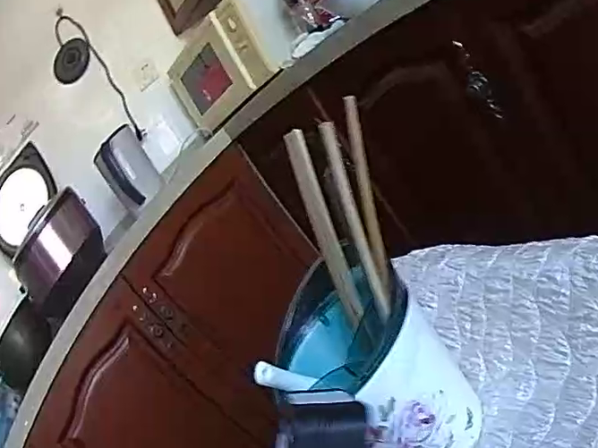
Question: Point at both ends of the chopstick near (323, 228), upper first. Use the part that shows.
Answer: (293, 129) and (361, 325)

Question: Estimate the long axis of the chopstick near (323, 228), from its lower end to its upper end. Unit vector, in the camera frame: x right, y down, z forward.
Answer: [-0.38, -0.92, 0.04]

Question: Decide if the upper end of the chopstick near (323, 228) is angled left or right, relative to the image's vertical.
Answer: left

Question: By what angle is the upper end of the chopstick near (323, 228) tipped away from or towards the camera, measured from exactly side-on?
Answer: away from the camera by 1 deg

